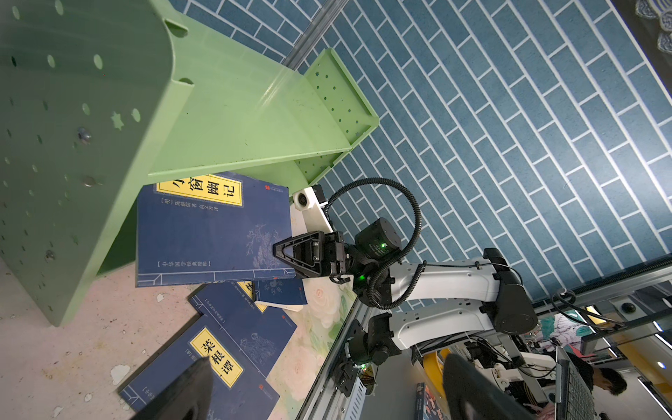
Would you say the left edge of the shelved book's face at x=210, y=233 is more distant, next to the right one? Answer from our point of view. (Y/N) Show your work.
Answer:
Normal (right, down, forward): x=0.77, y=-0.29, z=-0.57
Result: N
